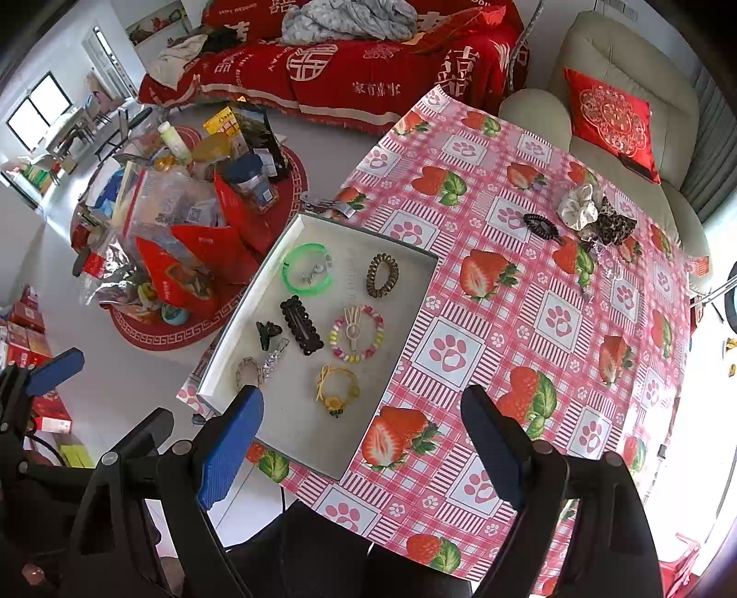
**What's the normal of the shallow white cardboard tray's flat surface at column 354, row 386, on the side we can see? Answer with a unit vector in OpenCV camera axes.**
[-0.08, -0.37, -0.93]

